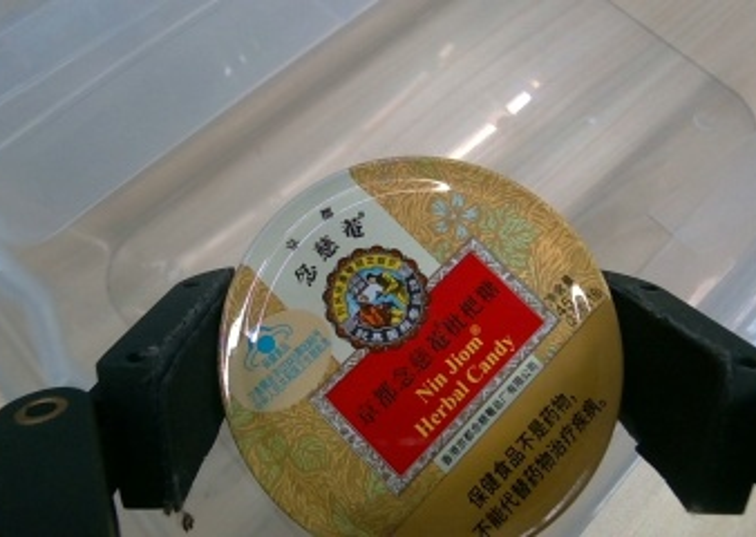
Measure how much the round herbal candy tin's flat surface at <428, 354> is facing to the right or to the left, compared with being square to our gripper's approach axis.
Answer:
to the right by 2 degrees
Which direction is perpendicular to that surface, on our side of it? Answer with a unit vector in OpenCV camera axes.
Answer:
x=0.05, y=-0.17, z=-0.98
